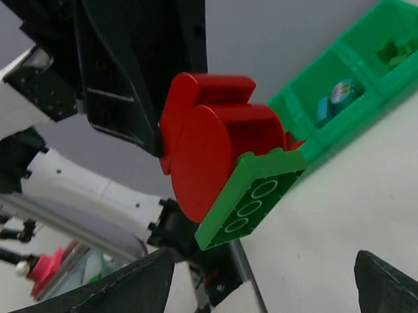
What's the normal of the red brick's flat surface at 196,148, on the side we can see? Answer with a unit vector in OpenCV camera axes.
(-0.85, 0.11, -0.52)

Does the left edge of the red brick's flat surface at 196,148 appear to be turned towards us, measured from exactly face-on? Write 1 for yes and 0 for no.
0

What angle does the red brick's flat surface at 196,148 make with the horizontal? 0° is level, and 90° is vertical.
42 degrees

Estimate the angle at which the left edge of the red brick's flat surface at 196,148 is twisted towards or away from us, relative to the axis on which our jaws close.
47 degrees away

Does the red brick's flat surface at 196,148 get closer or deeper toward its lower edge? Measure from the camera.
Deeper

